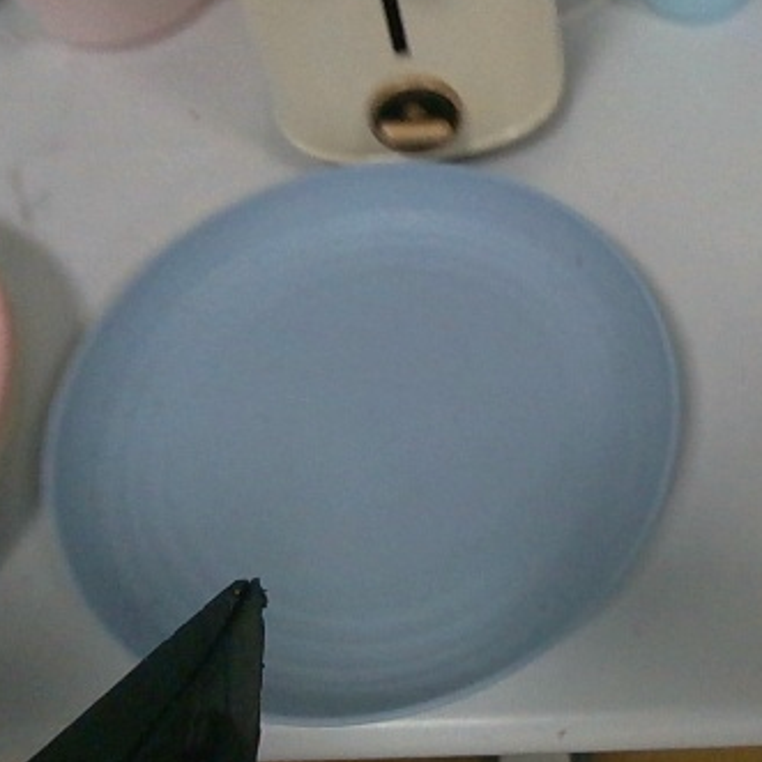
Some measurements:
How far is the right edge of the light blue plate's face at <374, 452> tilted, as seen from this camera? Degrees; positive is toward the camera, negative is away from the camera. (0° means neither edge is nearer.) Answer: 13
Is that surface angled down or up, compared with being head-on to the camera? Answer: Up
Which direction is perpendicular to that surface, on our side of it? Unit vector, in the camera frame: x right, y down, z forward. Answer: x=-0.19, y=-0.51, z=-0.84
